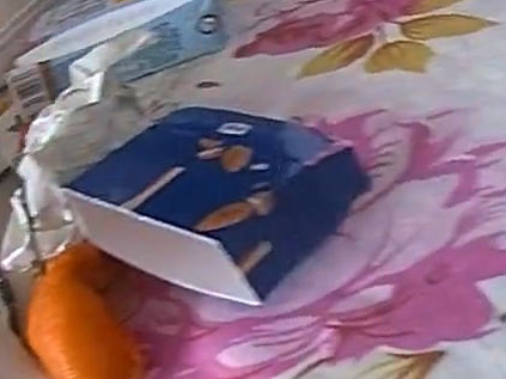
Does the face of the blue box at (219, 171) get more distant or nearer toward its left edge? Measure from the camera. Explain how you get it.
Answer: Normal (right, down, forward): (-0.16, -0.86, -0.49)
Result: more distant
